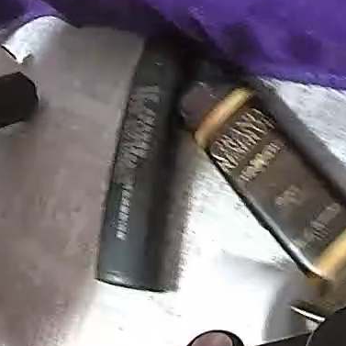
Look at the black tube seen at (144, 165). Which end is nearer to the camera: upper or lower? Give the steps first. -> Ends: upper (170, 42); lower (129, 289)
Axis, lower to upper (right, down, forward): (0.18, -0.94, 0.29)
Result: The lower end
